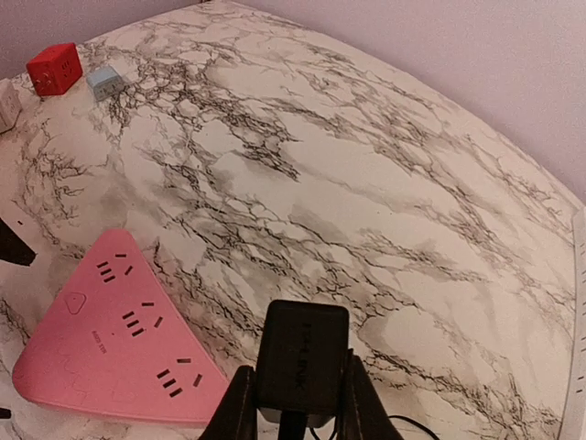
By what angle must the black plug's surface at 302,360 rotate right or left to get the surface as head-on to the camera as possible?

Turn it right by 1°.

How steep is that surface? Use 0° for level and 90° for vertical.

11°.

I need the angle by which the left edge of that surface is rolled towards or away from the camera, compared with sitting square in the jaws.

Away from the camera by 4°.

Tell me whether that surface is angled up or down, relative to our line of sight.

Up.

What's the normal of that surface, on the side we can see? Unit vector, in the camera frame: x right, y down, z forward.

[-0.05, -0.67, -0.74]

